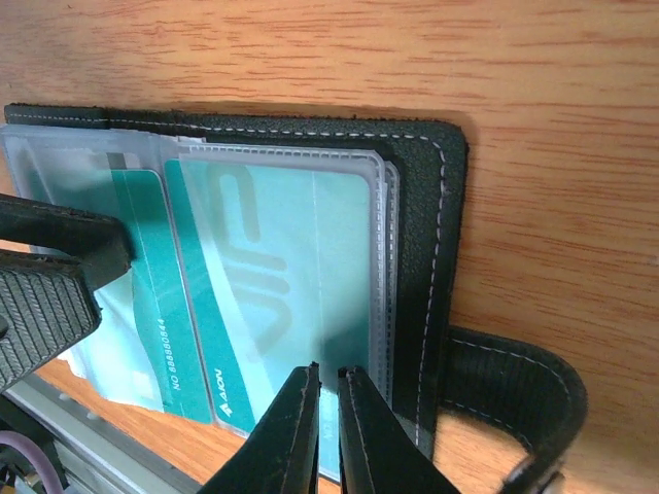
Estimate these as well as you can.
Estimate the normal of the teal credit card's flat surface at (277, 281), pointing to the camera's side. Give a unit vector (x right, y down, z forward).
(-0.47, 0.36, -0.80)
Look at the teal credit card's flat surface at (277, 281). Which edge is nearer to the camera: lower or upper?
Upper.
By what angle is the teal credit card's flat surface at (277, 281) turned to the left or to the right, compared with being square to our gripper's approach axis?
28° left.
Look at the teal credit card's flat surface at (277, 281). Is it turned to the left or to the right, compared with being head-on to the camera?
Left.
